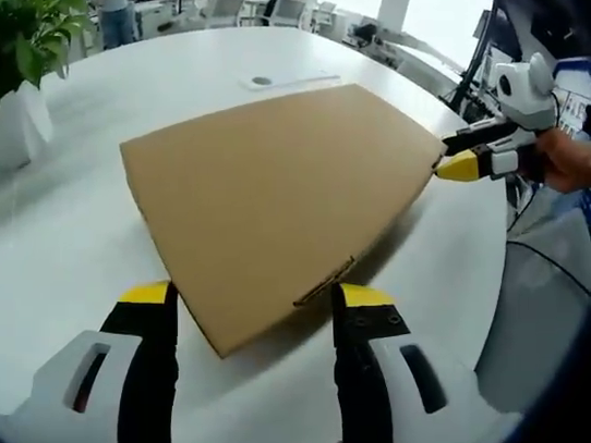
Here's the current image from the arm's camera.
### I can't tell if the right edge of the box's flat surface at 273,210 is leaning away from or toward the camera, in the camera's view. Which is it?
away from the camera

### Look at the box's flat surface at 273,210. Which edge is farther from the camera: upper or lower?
the upper edge

